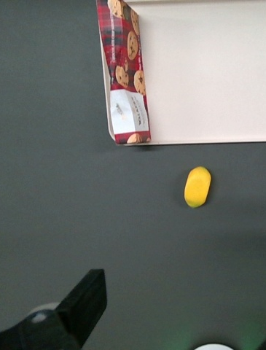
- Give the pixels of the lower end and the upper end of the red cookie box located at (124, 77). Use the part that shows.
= (132, 143) and (115, 0)
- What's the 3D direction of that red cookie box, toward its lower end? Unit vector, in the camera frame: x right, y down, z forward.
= [0.11, 0.98, 0.18]
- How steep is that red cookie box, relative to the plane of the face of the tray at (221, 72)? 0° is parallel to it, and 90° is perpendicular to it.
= 2 deg
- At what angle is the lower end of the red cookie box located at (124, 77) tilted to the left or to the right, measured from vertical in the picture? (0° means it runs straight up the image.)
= right by 7 deg
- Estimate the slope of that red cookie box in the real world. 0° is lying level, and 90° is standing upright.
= 2 deg
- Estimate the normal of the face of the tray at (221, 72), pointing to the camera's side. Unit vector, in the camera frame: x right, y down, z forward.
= [-0.30, 0.17, -0.94]
